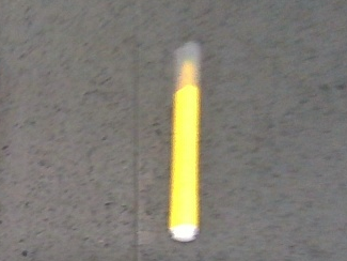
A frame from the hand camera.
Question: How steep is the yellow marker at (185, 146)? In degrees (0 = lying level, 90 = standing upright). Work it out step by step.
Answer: Ends: lower (182, 241); upper (188, 43)
Axis, upper to lower (right, down, forward): (0.00, 0.79, -0.61)
Up: (0.31, -0.55, -0.77)
Result: 2°

